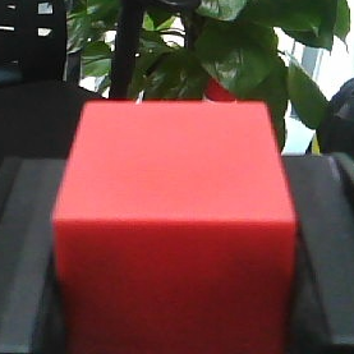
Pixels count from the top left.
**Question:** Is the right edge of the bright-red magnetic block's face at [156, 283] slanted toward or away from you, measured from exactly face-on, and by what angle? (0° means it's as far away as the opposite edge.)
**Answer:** 0 degrees

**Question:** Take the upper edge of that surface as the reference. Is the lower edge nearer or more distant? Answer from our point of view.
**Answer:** more distant

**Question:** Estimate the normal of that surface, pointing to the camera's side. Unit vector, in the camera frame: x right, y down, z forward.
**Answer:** x=0.02, y=0.60, z=-0.80

